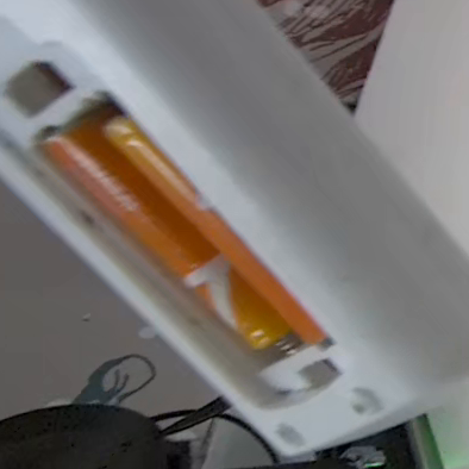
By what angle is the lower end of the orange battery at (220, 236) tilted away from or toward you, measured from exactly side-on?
Away by 5 degrees
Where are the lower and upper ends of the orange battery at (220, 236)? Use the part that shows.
(320, 343) and (108, 116)
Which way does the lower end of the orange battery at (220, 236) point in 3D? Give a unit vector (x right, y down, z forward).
(0.61, 0.79, 0.08)
